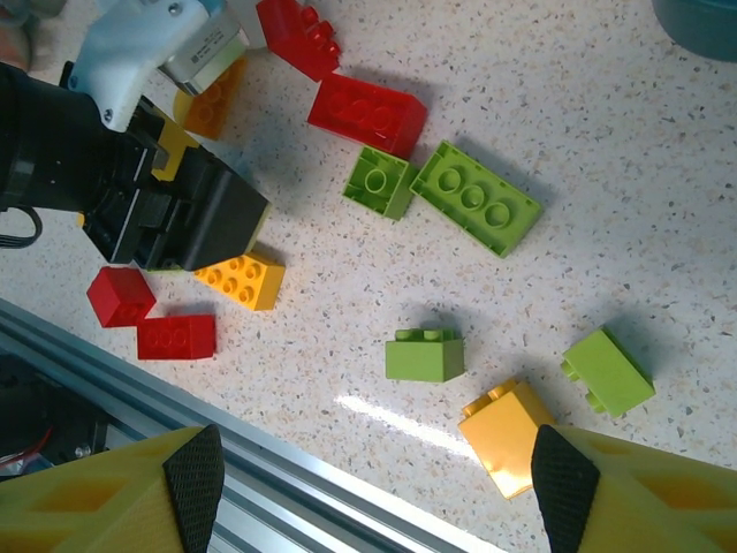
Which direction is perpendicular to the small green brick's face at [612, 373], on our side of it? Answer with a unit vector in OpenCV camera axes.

x=-0.50, y=-0.05, z=-0.86

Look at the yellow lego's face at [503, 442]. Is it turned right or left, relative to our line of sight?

Left

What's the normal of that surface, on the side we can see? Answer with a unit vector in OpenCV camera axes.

x=-0.50, y=-0.04, z=-0.87

